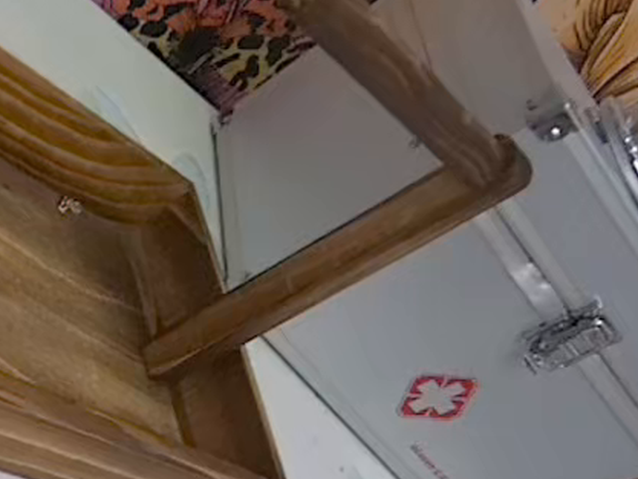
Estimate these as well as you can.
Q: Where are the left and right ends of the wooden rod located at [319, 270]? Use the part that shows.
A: [146, 369] and [524, 153]
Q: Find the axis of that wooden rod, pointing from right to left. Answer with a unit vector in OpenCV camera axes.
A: [-0.84, 0.47, 0.25]
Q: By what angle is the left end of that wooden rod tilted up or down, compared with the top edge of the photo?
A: 30° down.
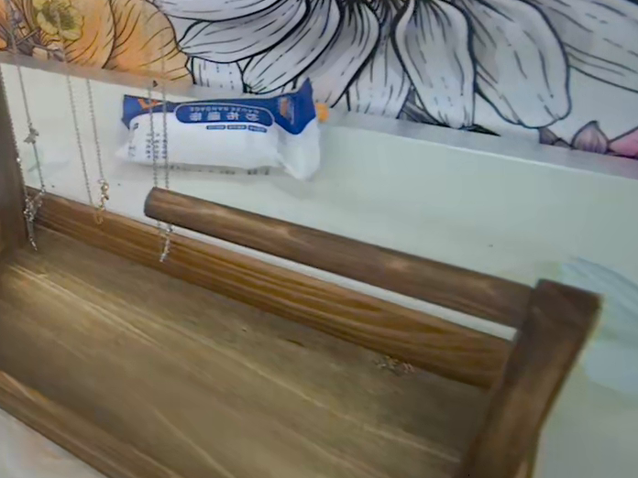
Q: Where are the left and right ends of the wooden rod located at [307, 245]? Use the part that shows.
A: [145, 200] and [527, 308]
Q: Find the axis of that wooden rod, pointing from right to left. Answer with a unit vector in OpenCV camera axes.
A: [-0.96, -0.25, 0.12]
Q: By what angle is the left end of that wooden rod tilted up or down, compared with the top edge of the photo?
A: 16° up.
